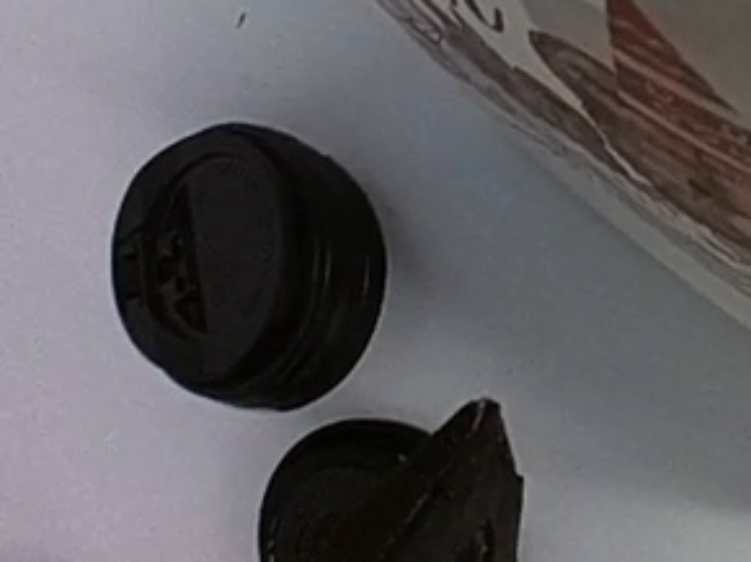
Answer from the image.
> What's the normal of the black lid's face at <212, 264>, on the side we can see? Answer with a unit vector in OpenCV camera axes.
(-0.52, -0.16, -0.84)
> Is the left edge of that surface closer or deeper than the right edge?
Deeper
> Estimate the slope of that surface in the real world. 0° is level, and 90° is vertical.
2 degrees
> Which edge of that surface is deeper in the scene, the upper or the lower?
Upper
